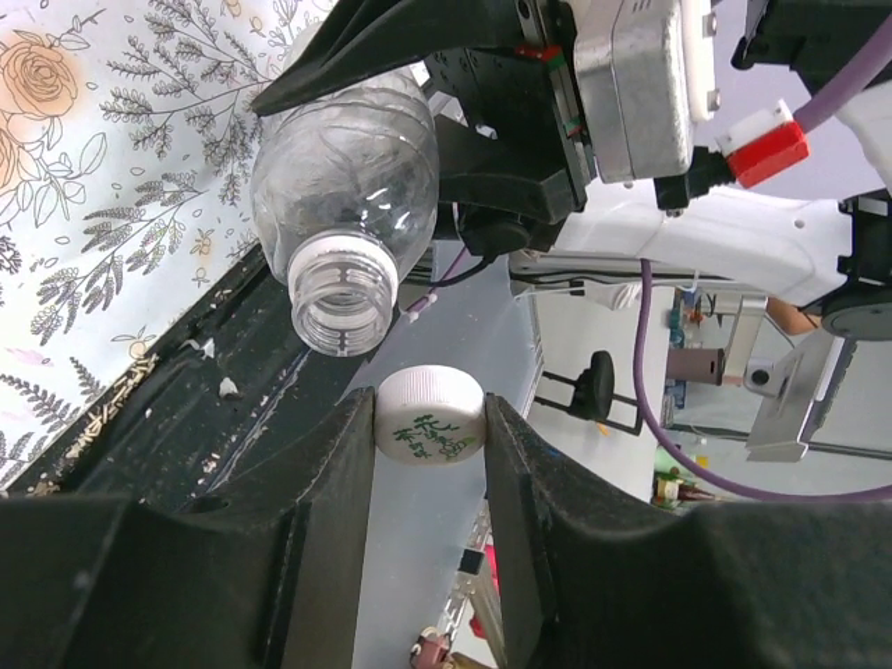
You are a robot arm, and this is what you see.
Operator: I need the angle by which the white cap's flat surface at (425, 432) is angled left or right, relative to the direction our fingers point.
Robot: Right by 1 degree
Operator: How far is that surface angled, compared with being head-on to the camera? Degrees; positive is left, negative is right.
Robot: 0
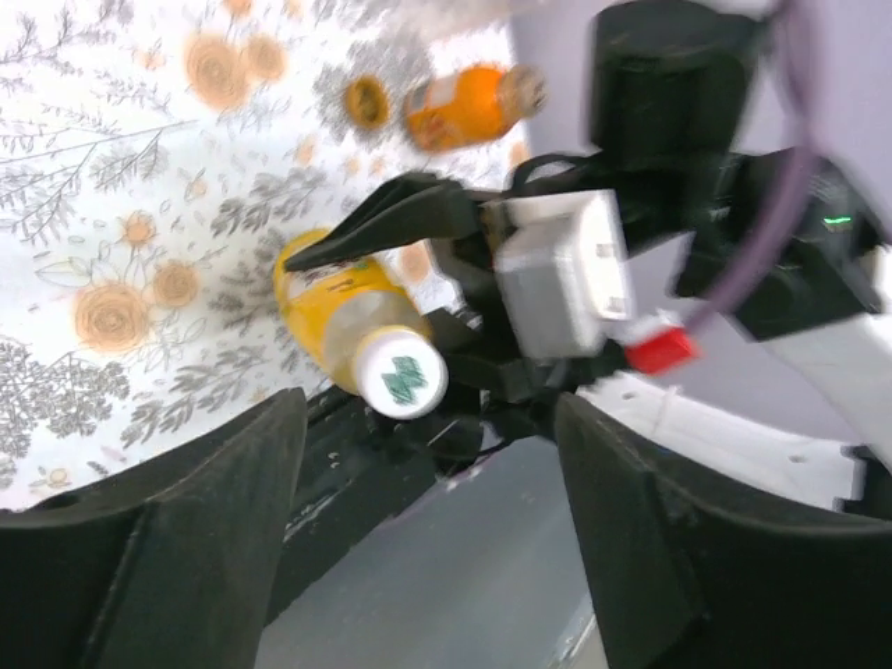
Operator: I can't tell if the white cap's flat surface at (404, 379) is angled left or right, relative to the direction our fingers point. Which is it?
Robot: Right
